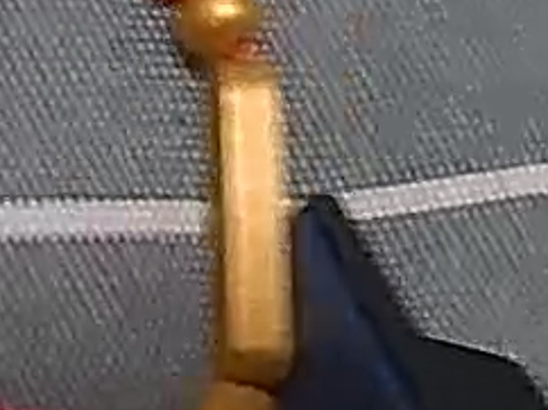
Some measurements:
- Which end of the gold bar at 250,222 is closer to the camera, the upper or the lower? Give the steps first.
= Ends: lower 252,389; upper 244,54
Axis, upper to lower (right, down, forward): x=0.04, y=0.97, z=-0.25
Result: the lower end
